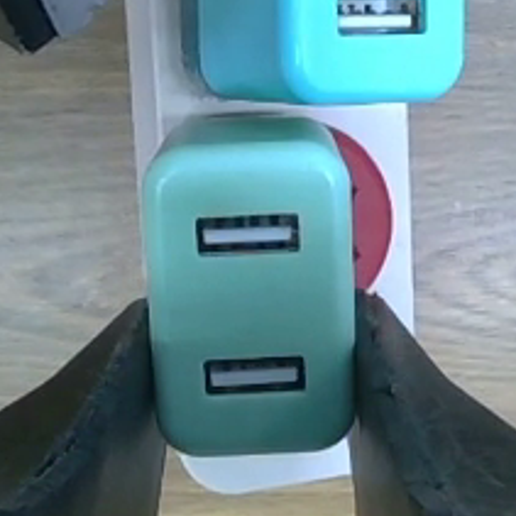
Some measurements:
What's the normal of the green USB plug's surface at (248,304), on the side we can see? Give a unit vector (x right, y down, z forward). x=0.03, y=0.20, z=-0.98
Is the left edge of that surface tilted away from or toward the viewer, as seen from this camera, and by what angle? Toward the viewer by 1 degree
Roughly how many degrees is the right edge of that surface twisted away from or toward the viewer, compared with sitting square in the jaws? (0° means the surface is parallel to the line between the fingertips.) Away from the viewer by 4 degrees
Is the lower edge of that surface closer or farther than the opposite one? Farther
